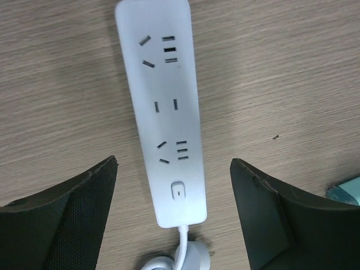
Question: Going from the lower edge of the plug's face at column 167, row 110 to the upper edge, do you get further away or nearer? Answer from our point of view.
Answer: Nearer

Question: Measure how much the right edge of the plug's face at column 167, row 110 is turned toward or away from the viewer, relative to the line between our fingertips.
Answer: Away by 4 deg

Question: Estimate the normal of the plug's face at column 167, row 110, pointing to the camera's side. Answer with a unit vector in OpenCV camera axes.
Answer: (0.08, 0.38, -0.92)

